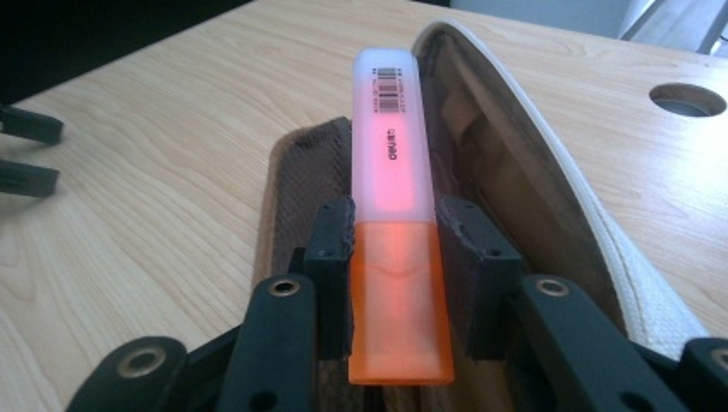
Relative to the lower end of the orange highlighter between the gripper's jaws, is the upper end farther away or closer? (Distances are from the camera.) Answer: Farther away
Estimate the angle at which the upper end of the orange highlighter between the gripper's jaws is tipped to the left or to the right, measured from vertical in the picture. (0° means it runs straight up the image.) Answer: 4 degrees to the left
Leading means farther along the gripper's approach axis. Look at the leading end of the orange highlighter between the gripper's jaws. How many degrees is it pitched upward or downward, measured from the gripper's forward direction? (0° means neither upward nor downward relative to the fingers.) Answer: 40 degrees upward
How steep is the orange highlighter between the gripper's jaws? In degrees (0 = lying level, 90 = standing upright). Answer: 11 degrees
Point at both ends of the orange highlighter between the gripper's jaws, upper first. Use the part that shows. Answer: (382, 47) and (404, 384)
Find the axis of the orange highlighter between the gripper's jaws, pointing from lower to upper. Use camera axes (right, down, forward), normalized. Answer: (-0.02, -0.85, 0.53)
